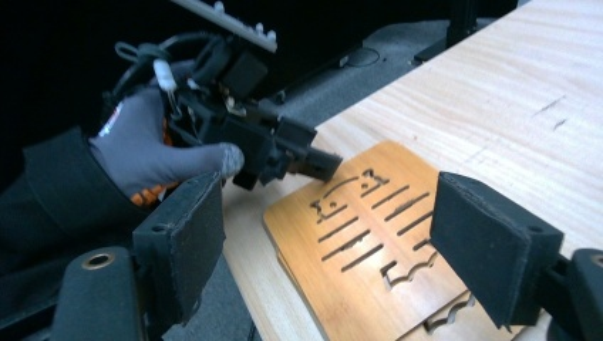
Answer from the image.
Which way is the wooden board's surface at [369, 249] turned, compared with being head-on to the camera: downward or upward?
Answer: up
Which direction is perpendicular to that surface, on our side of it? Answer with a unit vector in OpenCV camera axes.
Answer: x=-0.29, y=-0.68, z=-0.68
